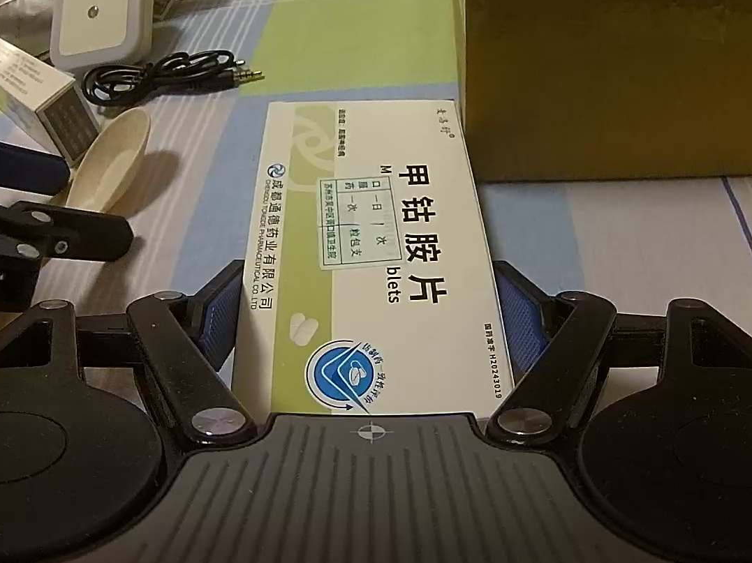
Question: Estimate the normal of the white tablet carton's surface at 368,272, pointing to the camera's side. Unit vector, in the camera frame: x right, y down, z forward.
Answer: [0.01, -0.52, -0.85]

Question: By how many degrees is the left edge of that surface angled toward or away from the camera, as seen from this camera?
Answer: 0°.

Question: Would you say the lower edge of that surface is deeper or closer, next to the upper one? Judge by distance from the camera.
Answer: Closer.

